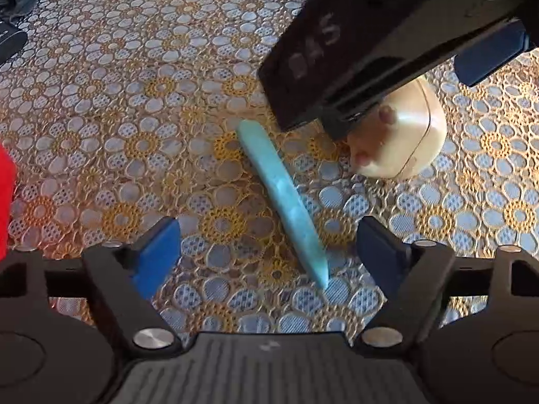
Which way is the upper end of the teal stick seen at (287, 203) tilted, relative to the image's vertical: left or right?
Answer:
Left
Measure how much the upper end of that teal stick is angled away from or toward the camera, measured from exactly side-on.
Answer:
29° away from the camera
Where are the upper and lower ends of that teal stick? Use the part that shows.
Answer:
(245, 119) and (329, 287)
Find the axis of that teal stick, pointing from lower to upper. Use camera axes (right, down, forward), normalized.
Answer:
(-0.37, -0.80, 0.47)
